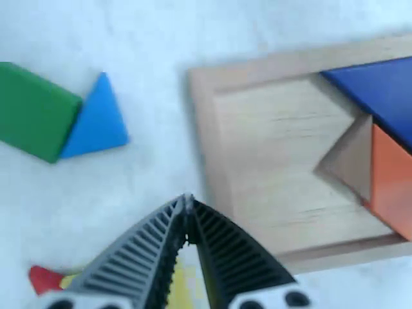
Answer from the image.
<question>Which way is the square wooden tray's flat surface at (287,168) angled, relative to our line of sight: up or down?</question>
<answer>Down.</answer>
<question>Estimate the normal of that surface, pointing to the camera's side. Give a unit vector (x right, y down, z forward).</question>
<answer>x=0.03, y=0.31, z=-0.95</answer>
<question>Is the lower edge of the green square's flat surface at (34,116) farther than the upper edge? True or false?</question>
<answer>True.</answer>
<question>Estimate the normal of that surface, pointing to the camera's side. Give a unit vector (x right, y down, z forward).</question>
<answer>x=0.00, y=0.31, z=-0.95</answer>
